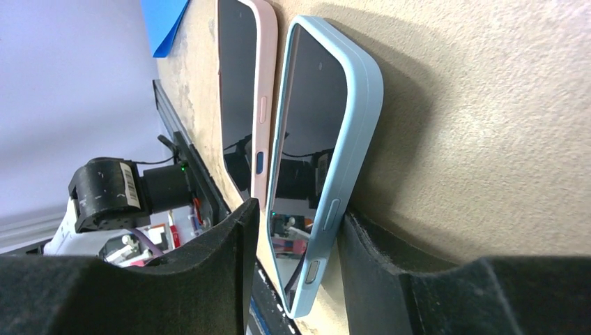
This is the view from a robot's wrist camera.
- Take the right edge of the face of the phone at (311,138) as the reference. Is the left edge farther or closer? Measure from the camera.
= farther
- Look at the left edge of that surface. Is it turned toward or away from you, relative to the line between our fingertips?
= away
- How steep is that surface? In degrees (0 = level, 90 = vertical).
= 11 deg
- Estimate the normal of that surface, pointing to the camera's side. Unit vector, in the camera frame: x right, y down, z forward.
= [-0.92, 0.06, -0.38]
